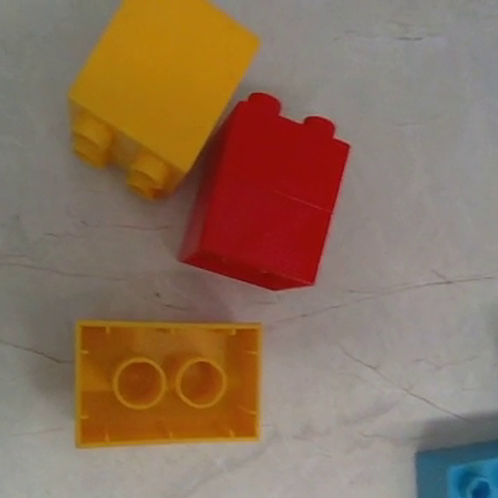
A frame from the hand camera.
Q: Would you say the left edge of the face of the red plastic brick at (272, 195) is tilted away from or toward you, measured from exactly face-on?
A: toward me
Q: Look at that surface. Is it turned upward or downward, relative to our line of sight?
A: upward
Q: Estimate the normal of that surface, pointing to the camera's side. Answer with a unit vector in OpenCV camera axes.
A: [0.27, -0.10, -0.96]
